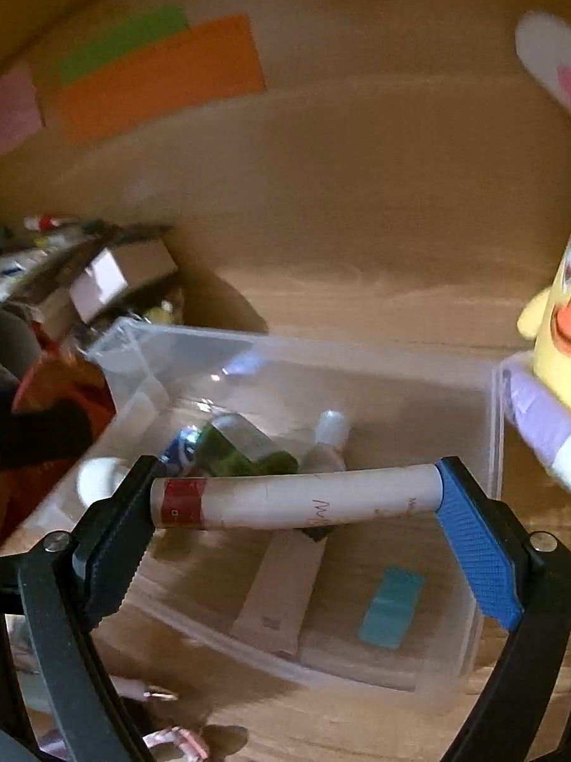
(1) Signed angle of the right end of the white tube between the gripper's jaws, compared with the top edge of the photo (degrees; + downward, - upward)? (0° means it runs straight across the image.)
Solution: -4
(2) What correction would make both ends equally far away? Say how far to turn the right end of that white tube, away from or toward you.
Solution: turn it toward me by 4°
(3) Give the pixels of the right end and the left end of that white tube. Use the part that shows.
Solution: x=442, y=485 and x=150, y=504
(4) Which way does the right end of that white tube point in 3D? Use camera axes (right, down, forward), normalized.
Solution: [1.00, -0.04, 0.05]
